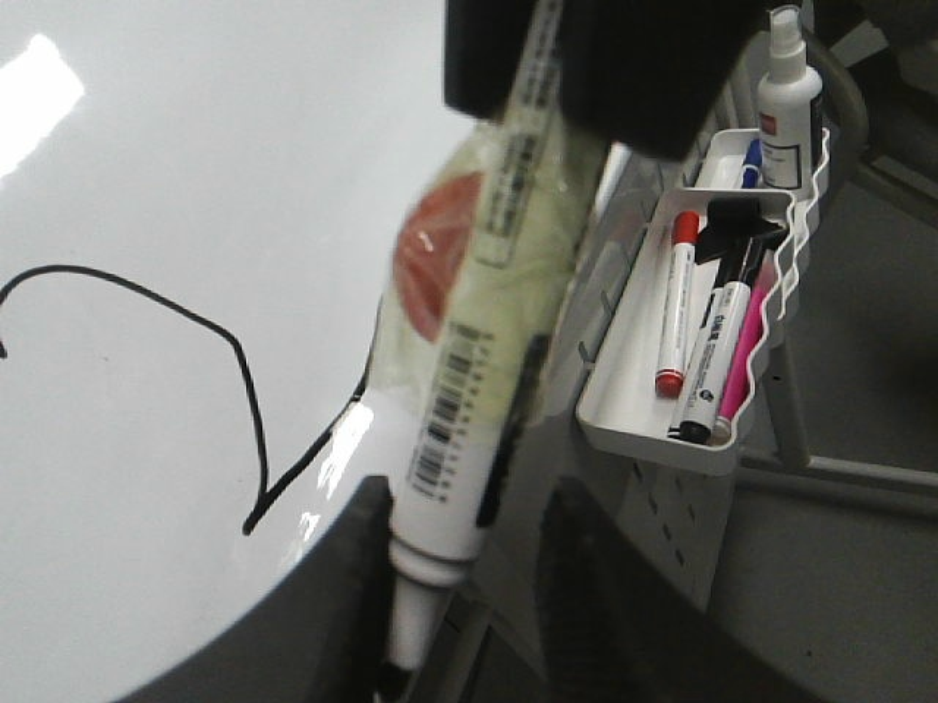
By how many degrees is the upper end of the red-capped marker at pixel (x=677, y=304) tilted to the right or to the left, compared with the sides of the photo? right by 6°
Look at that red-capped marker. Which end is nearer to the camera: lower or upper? lower
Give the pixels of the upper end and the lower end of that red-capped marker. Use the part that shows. (x=687, y=211) and (x=667, y=396)
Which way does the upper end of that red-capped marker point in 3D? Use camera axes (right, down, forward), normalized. (0.25, -0.79, 0.57)
